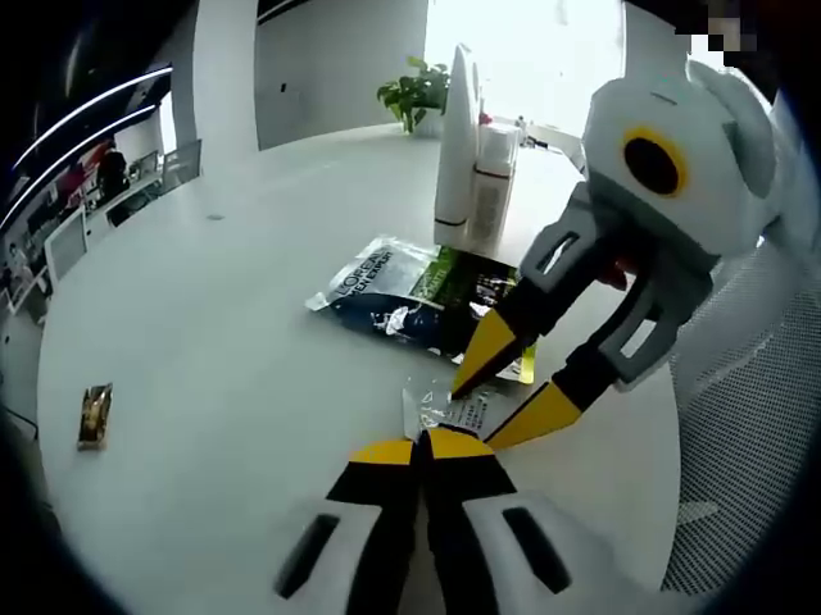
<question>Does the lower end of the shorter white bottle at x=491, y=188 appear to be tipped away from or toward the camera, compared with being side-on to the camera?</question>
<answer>Away from the camera.</answer>
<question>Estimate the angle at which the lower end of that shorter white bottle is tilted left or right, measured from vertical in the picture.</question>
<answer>Left by 10 degrees.</answer>
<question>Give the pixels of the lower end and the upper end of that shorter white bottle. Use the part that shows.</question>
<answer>x=479, y=253 and x=501, y=123</answer>
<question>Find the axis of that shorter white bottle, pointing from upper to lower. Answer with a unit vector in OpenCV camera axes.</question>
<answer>x=-0.05, y=0.76, z=0.64</answer>
